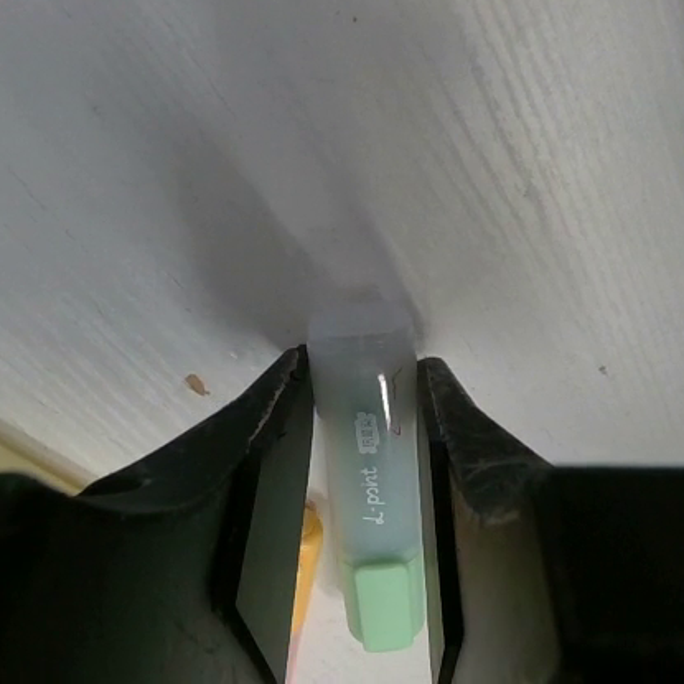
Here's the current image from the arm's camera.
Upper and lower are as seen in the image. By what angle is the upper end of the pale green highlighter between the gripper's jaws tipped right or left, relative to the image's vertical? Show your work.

Ends: upper column 356, row 303; lower column 387, row 651
Result: 5° left

